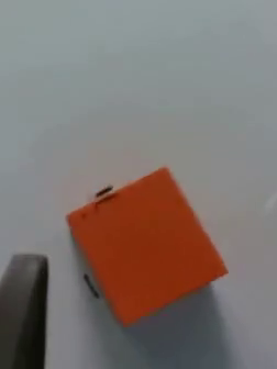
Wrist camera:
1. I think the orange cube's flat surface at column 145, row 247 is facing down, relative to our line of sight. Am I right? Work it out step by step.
Normal (right, down, forward): (0.03, -0.31, -0.95)
Result: No.
